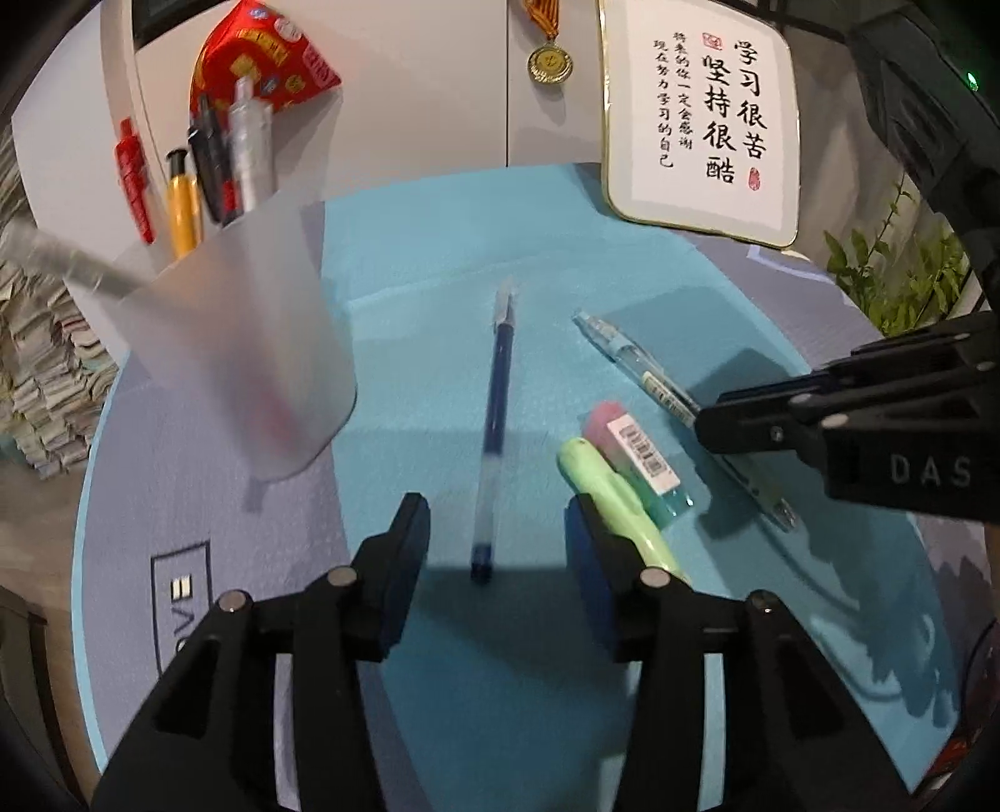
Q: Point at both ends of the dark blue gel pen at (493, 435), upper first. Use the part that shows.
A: (508, 286) and (479, 584)
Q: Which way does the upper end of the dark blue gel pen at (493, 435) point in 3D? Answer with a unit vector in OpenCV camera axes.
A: (0.07, -0.82, 0.57)
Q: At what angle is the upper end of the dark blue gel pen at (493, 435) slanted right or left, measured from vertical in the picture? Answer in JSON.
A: {"direction": "right", "degrees": 6}
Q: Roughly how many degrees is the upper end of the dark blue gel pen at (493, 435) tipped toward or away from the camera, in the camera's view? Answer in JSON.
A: {"direction": "away", "degrees": 36}
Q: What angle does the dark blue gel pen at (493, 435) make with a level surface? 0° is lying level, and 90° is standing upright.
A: 2 deg
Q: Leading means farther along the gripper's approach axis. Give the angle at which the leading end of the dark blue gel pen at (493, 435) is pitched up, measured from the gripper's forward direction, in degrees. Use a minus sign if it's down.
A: 40
